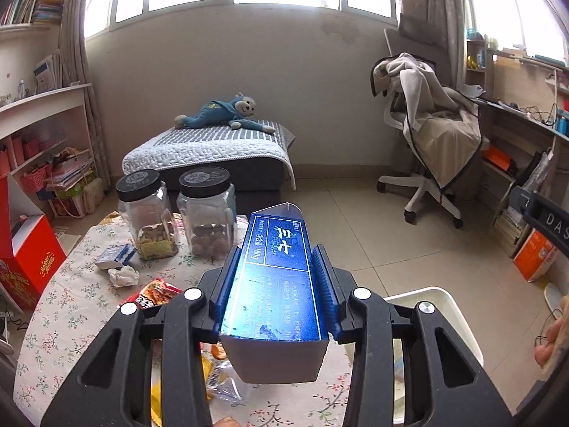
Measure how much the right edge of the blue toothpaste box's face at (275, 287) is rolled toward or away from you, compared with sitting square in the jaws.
5 degrees away

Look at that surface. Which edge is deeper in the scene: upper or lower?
Upper

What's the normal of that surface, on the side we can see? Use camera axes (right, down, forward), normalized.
[0.11, -0.90, -0.43]

